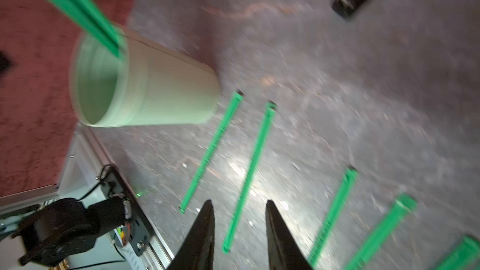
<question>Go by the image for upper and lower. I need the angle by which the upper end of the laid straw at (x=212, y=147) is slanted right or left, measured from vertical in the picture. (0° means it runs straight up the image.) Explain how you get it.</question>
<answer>Ends: upper (x=239, y=92); lower (x=180, y=212)
Result: Right by 26°.</answer>
